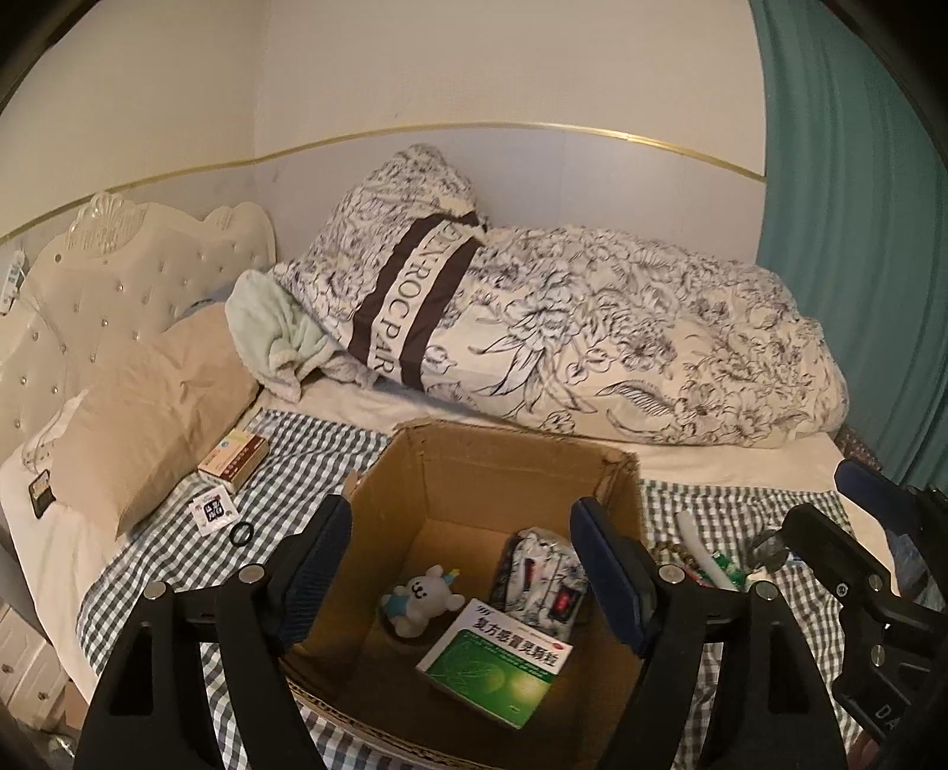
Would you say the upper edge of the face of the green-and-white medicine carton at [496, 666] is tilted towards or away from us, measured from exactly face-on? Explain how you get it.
Normal (right, down, forward): [-0.02, -0.86, -0.51]
Result: away
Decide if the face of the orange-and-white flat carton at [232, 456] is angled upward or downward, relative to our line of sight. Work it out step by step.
Normal (right, down, forward): [0.15, -0.86, -0.49]
Result: up
